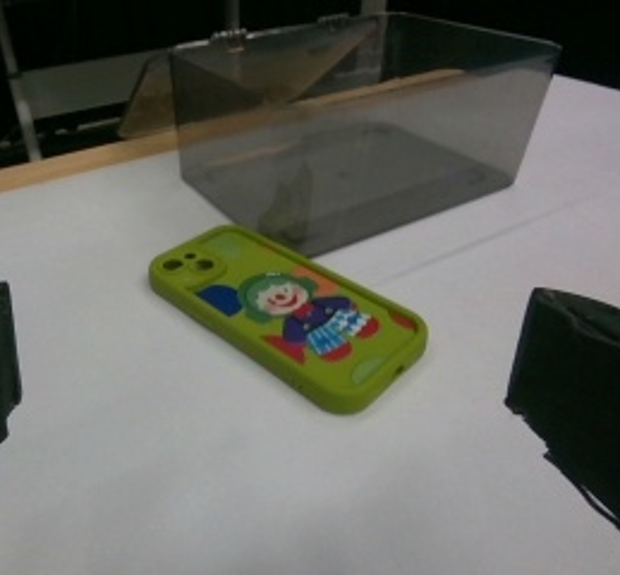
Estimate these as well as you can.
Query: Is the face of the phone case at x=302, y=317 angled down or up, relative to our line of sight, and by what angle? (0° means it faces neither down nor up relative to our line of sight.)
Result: 49° up
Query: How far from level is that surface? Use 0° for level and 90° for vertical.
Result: 0°
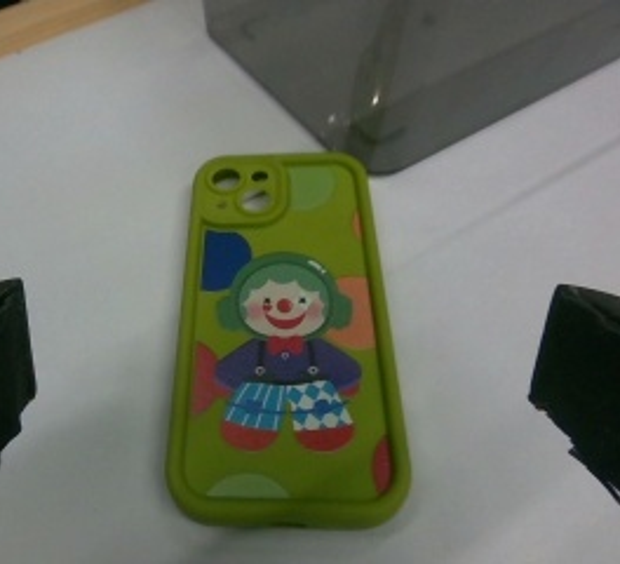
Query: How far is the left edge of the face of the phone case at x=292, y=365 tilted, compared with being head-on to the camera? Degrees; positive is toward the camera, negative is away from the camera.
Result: 2
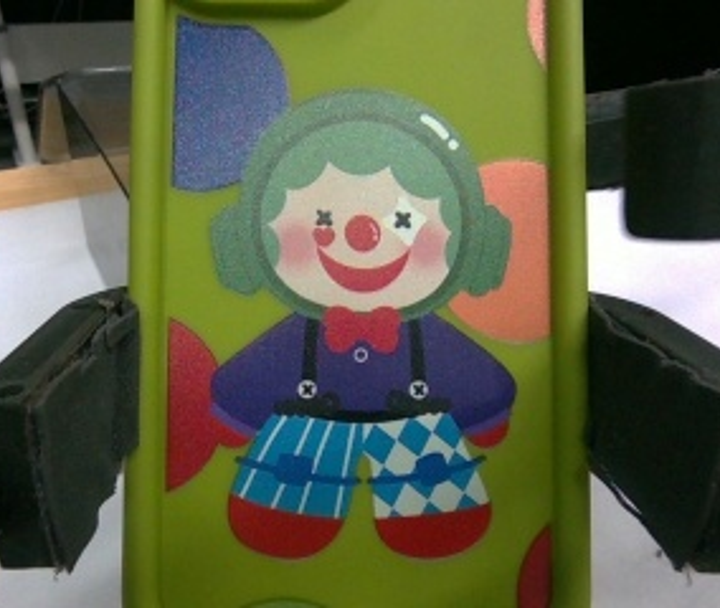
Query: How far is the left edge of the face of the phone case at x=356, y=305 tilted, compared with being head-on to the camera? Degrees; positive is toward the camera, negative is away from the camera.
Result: 5
